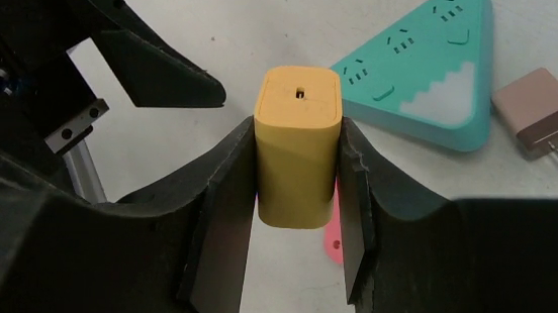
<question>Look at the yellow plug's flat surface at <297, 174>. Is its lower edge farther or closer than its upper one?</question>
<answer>Farther</answer>
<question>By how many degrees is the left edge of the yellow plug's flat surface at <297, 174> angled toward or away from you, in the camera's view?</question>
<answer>4° away from me</answer>
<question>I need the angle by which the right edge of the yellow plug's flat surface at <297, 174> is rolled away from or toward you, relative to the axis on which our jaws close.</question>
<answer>1° toward me</answer>
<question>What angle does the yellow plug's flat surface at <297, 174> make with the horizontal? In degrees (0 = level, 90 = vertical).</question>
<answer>62°</answer>
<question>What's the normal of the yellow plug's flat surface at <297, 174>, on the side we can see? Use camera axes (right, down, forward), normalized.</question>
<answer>[-0.09, 0.64, -0.76]</answer>
